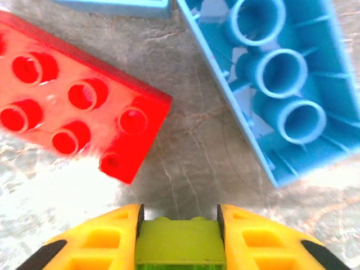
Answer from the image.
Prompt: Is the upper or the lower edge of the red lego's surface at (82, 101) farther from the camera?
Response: lower

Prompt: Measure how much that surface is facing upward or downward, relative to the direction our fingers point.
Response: 8 degrees up

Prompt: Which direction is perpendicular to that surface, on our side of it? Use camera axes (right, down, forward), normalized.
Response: (-0.01, 0.32, -0.95)

